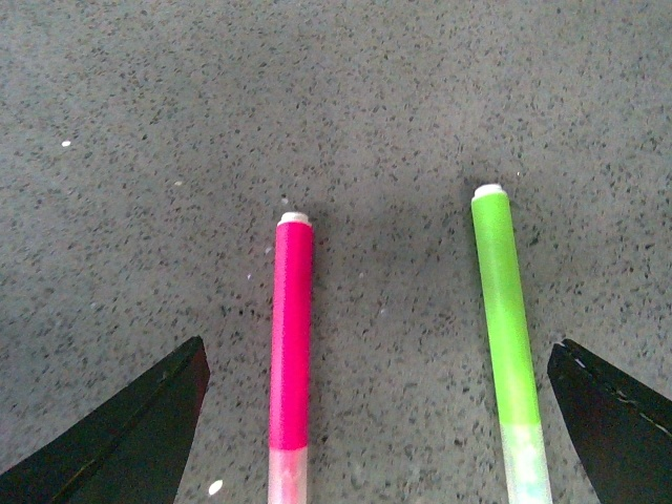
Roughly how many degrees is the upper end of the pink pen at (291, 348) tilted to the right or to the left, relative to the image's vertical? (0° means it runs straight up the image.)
2° to the right
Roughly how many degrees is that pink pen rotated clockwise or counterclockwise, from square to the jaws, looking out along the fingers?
0°
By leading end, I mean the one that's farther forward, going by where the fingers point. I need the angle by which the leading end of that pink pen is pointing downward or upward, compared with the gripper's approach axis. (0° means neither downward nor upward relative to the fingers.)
46° upward
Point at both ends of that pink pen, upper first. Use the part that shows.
(296, 212) and (286, 503)
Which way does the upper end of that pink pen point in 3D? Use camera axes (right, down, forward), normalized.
(0.01, -0.97, 0.25)
